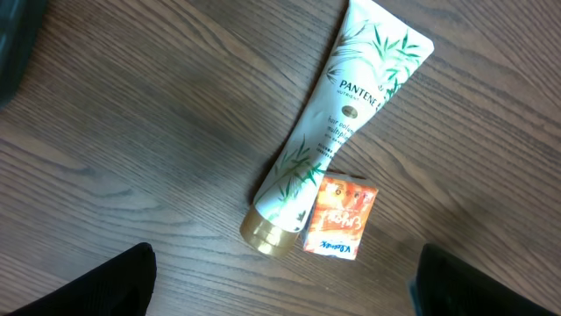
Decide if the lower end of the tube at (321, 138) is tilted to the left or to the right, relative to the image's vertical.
left
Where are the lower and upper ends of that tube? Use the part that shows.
(255, 248) and (395, 14)
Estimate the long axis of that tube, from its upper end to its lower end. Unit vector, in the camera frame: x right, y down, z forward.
x=-0.50, y=0.86, z=0.11
